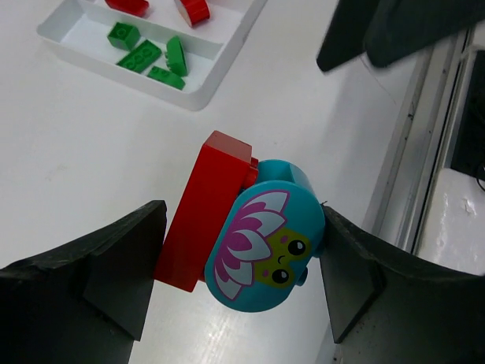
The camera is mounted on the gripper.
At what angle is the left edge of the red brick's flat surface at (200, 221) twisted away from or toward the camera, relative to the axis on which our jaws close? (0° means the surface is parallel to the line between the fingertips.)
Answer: 2 degrees away from the camera
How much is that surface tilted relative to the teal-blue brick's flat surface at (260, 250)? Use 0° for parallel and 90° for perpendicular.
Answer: 1 degree
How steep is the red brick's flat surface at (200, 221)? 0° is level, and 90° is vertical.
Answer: 38 degrees
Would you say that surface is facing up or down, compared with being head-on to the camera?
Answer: Down
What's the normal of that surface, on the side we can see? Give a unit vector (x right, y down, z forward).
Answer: [-0.07, 0.31, -0.95]
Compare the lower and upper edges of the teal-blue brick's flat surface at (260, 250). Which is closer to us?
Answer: The upper edge
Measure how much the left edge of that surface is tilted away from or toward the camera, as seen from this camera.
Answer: 2 degrees away from the camera
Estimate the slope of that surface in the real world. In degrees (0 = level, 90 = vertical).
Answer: 38 degrees
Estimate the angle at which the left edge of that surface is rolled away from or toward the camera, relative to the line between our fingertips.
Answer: 3 degrees away from the camera
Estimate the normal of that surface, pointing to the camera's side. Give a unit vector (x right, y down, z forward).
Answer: [-0.08, 0.31, -0.95]
